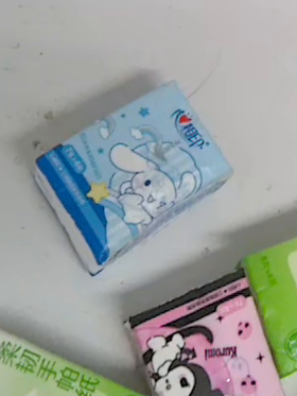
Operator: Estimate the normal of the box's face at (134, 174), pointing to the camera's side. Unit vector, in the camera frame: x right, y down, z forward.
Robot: (0.23, -0.27, -0.93)
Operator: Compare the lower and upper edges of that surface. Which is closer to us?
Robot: lower
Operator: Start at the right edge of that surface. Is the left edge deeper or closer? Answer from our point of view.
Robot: closer
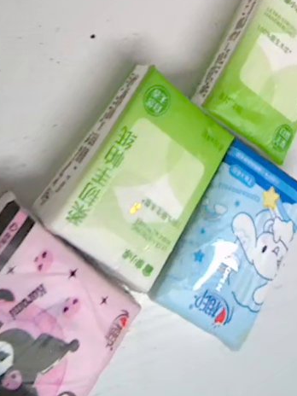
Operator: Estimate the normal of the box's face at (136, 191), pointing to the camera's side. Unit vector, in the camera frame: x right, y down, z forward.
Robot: (0.30, 0.22, -0.93)
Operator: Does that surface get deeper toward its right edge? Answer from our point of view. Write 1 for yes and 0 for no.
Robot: 1
